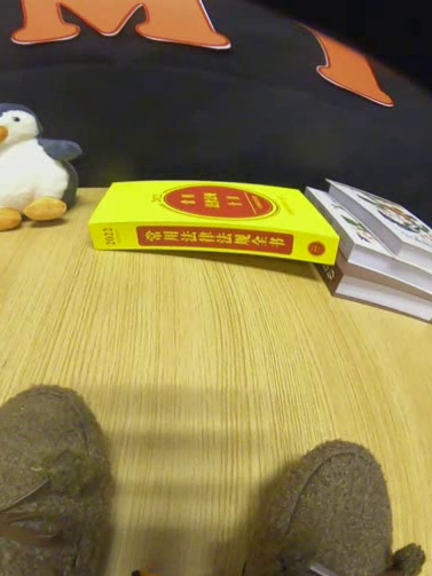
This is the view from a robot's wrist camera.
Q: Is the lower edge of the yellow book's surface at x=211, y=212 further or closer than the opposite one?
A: Closer.
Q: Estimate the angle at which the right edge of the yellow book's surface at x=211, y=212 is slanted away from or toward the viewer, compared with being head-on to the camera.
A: 1 degree away.
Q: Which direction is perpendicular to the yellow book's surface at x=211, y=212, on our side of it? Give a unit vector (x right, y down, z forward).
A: x=0.05, y=-0.80, z=-0.59
